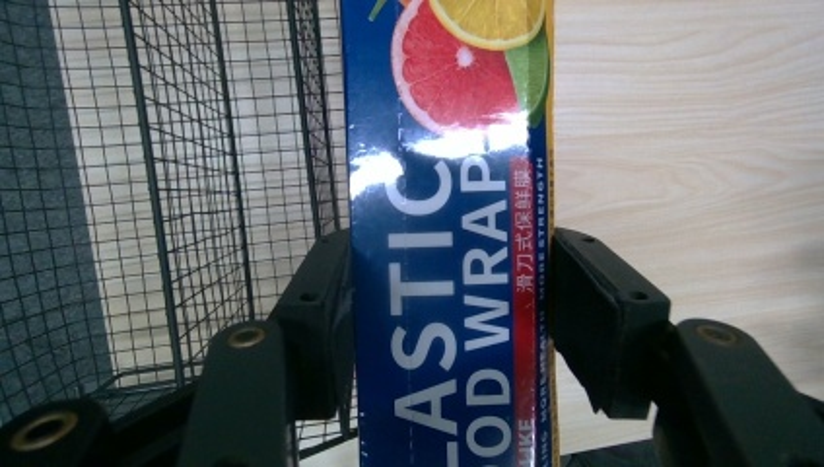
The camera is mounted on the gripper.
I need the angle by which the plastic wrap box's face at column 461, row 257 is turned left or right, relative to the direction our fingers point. left by 1°
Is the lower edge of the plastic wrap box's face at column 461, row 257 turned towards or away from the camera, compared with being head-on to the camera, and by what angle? away by 5°
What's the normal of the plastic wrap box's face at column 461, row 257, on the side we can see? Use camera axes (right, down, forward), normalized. x=-0.01, y=0.03, z=-1.00
